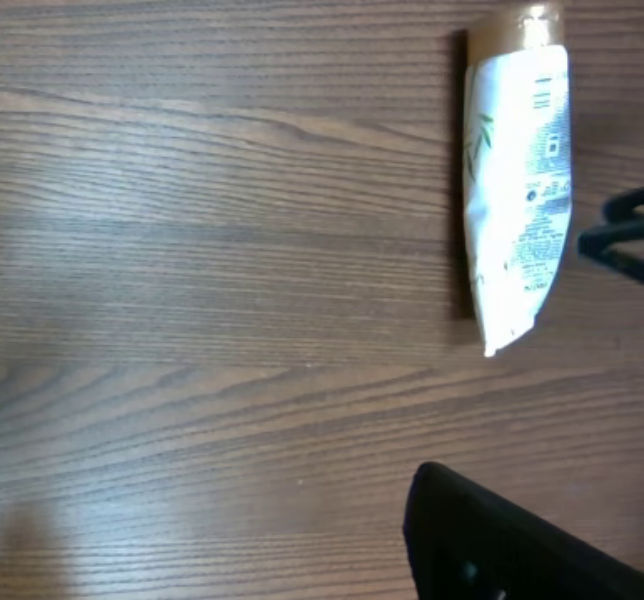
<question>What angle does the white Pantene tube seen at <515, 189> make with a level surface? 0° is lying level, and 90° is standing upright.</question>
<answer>4°.</answer>
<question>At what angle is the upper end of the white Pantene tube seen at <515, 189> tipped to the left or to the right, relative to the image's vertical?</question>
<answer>0°.</answer>
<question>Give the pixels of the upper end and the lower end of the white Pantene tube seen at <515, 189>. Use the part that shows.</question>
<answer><517, 5> and <514, 357></answer>
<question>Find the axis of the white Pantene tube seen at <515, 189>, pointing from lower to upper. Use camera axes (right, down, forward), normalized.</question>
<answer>(-0.07, -0.96, -0.28)</answer>
